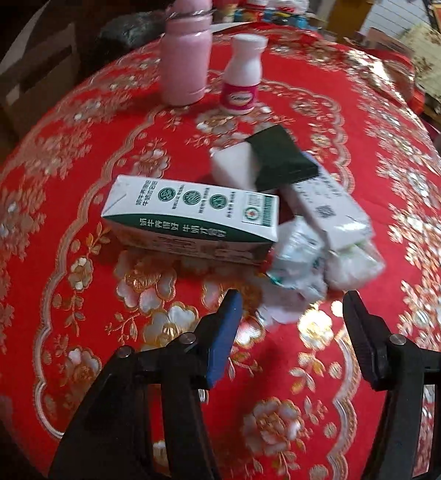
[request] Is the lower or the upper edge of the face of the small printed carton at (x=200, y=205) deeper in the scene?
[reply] Upper.
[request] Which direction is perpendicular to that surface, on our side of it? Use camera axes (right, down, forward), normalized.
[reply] (0.01, -0.43, -0.91)
